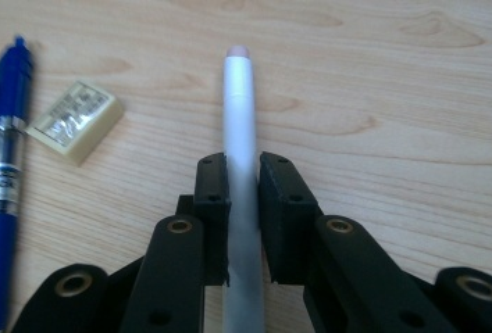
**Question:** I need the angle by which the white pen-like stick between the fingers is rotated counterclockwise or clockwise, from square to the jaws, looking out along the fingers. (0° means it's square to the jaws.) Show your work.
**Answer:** Ends: upper (236, 46); lower (247, 332)
Axis, lower to upper (right, down, forward): [-0.04, -0.91, 0.42]
Fingers: [-0.11, -0.30, 0.95]
Result: 0°

